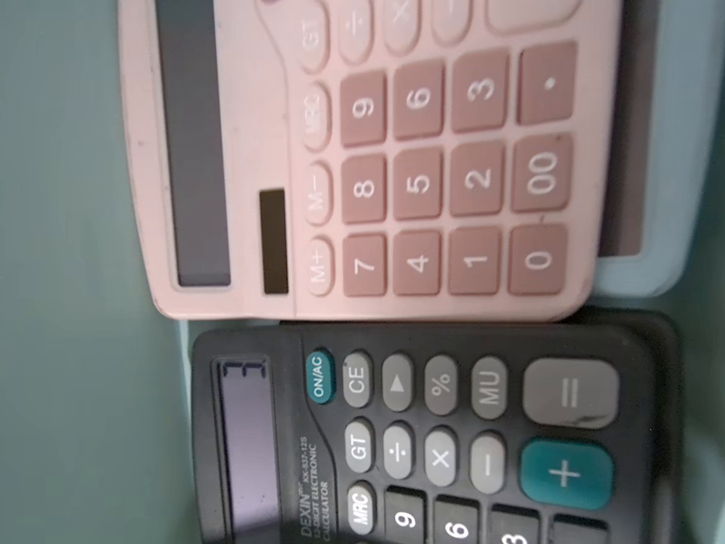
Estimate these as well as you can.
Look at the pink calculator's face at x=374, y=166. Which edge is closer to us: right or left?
the right edge
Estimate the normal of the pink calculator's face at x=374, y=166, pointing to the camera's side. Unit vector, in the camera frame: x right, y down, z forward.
(-0.33, 0.00, -0.94)
